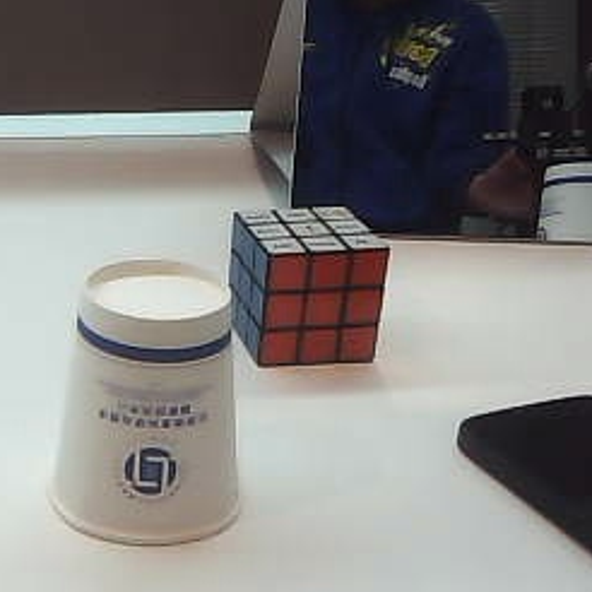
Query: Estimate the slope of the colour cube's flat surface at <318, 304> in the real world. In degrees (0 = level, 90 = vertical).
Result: 89°
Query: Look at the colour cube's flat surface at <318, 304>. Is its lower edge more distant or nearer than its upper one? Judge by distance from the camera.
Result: more distant
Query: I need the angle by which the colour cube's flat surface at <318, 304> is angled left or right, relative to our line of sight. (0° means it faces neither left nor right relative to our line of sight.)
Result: right by 22°
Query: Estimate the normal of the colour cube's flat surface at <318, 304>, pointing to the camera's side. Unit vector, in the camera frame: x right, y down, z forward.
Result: x=0.33, y=0.41, z=-0.85
